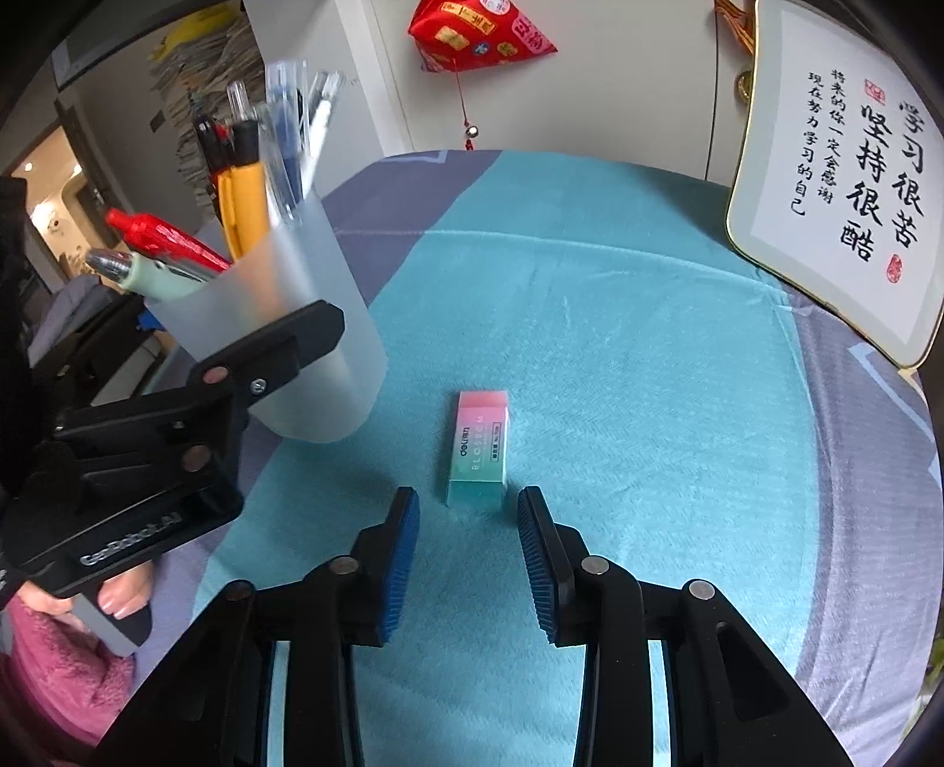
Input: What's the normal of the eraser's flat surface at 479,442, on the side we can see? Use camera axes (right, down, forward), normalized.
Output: (-0.15, -0.60, -0.79)
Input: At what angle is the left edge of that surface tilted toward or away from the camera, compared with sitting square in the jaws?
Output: 9° away
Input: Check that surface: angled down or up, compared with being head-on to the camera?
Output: up
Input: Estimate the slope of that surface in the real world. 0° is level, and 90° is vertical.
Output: 2°
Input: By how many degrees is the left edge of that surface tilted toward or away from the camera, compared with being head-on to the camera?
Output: 9° away
